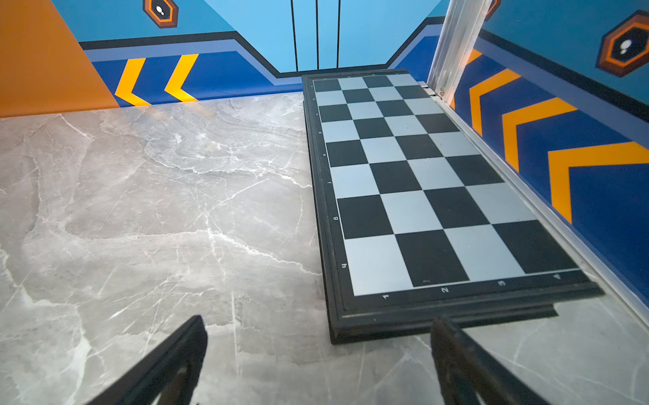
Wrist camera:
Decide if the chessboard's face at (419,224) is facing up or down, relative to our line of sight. up
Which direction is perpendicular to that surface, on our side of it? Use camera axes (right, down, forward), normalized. x=0.00, y=-0.65, z=-0.76
